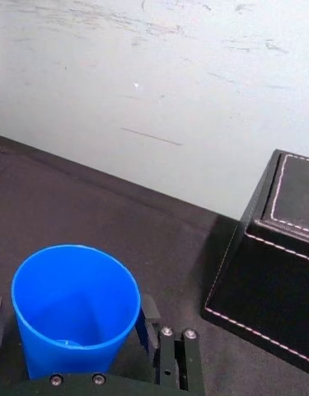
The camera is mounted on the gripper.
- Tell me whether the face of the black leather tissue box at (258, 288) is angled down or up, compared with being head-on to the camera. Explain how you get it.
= Normal (right, down, forward): [-0.34, 0.45, -0.83]
Result: down
